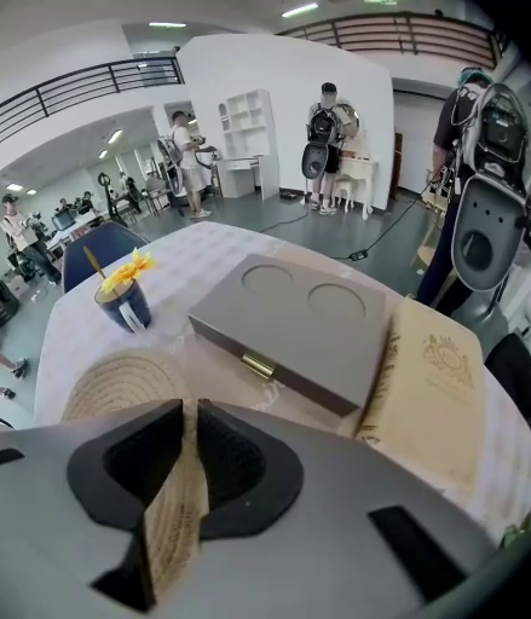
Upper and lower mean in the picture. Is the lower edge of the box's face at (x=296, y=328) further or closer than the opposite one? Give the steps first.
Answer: Normal (right, down, forward): [0.02, -0.69, -0.73]
Result: Closer
